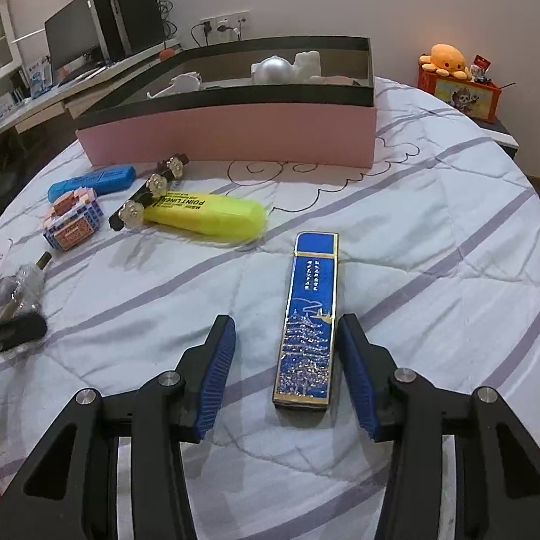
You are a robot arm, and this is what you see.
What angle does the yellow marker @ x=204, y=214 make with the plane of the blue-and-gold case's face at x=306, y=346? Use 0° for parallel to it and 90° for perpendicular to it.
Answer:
0°.
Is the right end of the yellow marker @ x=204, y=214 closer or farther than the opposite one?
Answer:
Closer.
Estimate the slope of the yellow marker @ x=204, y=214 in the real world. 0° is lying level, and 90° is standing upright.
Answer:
1°.
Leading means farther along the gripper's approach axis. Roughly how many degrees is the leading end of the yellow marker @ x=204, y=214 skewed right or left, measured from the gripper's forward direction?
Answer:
Left by 70°.
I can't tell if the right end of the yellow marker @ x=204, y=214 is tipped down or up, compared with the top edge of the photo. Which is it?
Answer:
Down.
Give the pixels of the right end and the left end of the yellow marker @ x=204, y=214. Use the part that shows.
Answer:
x=264, y=225 and x=145, y=203
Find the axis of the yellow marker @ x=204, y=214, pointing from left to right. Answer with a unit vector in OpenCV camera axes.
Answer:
x=0.92, y=0.23, z=-0.32
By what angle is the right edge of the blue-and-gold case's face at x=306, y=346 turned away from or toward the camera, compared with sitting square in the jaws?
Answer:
Toward by 6°.
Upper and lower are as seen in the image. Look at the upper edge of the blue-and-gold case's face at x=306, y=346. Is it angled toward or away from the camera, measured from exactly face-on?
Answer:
Away.
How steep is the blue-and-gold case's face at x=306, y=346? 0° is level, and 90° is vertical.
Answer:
2°.
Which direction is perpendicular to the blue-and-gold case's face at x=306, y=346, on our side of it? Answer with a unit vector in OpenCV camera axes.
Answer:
x=-0.14, y=-0.57, z=-0.81
